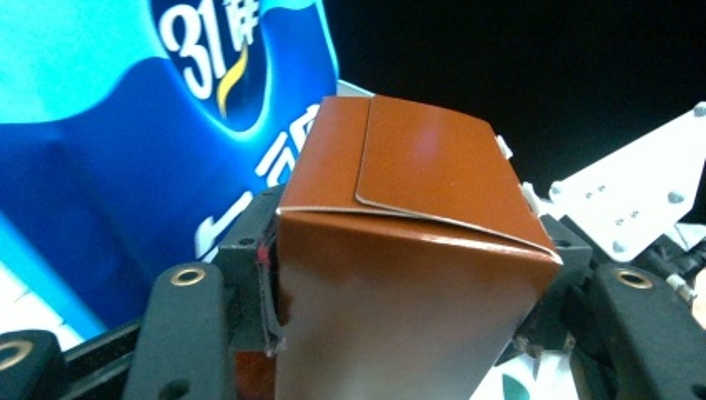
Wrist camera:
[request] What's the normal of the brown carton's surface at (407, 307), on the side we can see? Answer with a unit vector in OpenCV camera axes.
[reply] x=-0.06, y=0.56, z=-0.83
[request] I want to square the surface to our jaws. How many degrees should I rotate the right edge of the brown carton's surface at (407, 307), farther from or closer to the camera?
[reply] Turn it 3 deg farther from the camera
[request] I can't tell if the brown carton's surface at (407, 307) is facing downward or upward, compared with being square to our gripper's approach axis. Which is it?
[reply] Down
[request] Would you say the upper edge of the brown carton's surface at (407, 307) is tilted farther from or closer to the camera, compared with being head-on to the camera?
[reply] Closer
